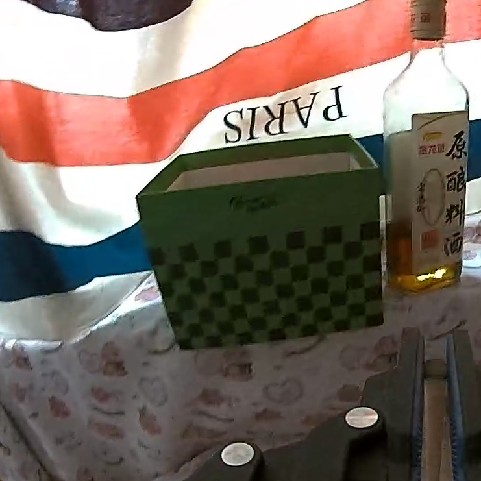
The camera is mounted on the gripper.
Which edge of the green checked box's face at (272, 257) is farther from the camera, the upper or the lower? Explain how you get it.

Normal (right, down, forward): x=-0.10, y=0.42, z=-0.90
Result: lower

